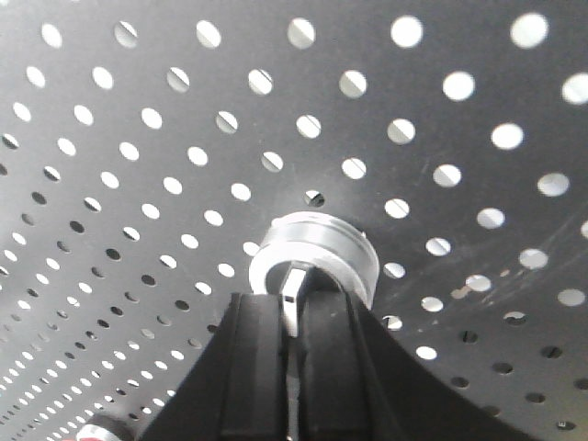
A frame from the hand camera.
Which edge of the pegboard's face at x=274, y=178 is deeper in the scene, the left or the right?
Left.
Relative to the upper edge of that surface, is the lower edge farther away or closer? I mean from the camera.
Farther away.
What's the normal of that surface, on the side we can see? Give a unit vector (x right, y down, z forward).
x=-0.29, y=0.56, z=-0.78
